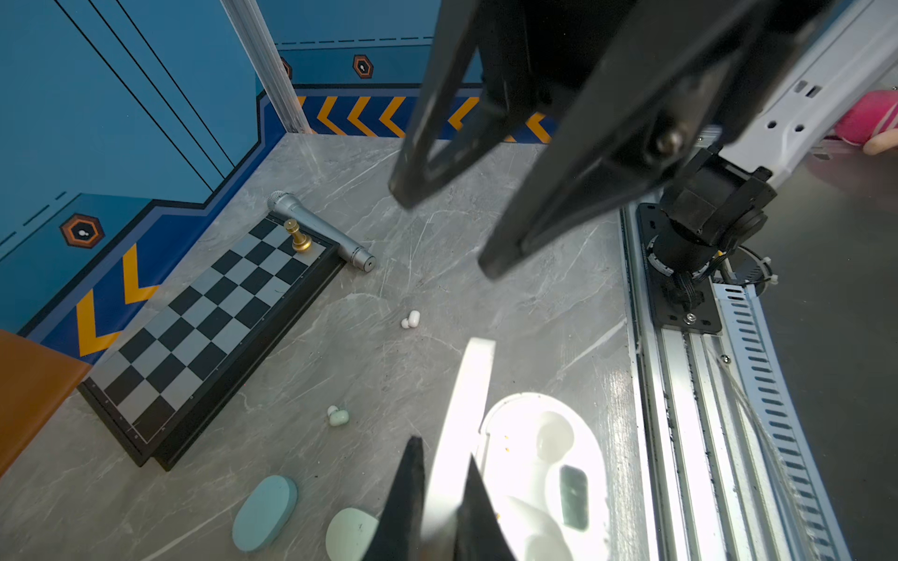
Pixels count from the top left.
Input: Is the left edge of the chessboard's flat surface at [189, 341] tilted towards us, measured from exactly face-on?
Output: no
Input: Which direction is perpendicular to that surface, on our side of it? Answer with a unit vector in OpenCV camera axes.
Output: [-0.08, -0.57, -0.82]
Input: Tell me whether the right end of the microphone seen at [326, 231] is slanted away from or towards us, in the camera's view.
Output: towards
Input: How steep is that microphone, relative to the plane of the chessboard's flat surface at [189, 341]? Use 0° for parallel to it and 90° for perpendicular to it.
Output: 5°
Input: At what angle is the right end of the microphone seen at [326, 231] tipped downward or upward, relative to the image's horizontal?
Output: down by 35°
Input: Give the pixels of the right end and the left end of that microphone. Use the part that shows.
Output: [375, 266] and [271, 192]
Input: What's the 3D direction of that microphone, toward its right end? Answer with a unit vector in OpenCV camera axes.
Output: [0.81, 0.49, -0.32]
